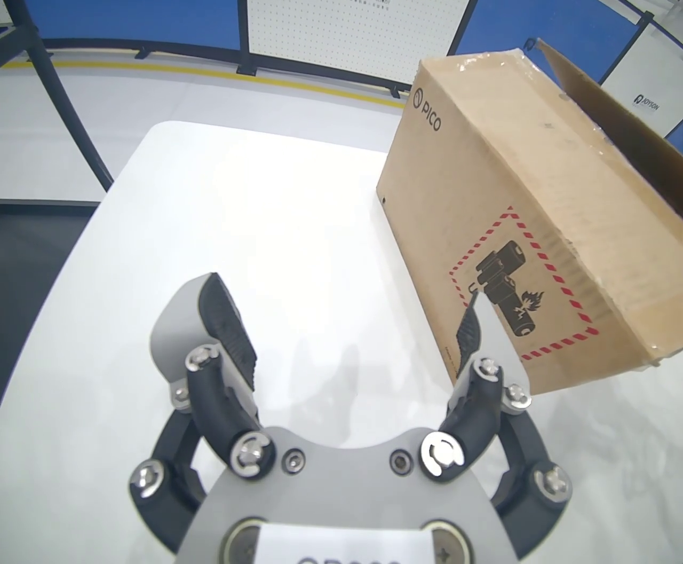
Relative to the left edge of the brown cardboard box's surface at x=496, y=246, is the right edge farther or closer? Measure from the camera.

closer

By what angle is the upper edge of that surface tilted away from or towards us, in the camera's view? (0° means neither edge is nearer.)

6 degrees towards

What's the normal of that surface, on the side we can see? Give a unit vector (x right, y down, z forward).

x=-0.95, y=0.14, z=-0.28

